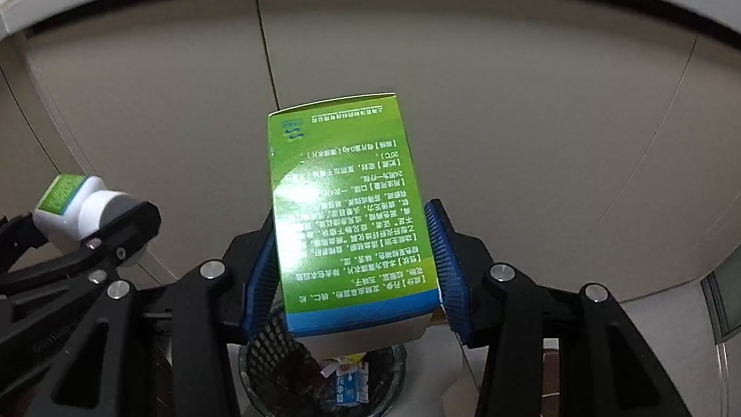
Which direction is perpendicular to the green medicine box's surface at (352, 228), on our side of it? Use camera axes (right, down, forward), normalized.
[0.06, -0.25, -0.97]
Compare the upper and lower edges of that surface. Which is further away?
Upper
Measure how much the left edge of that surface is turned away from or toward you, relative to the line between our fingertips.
Toward by 2°
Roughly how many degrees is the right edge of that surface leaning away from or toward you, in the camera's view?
0°
